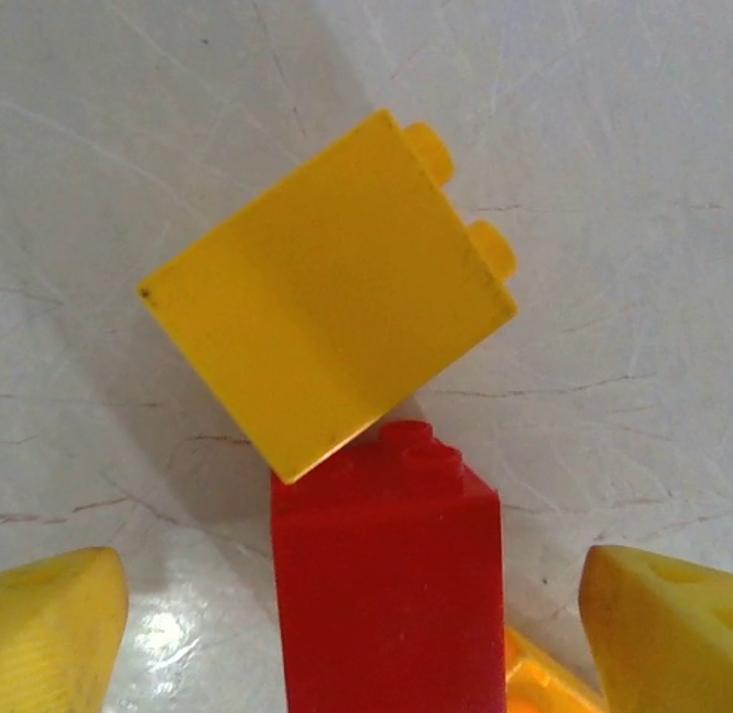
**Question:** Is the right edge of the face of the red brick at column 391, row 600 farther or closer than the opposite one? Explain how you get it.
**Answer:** Normal (right, down, forward): x=0.12, y=0.07, z=-0.99
Result: farther

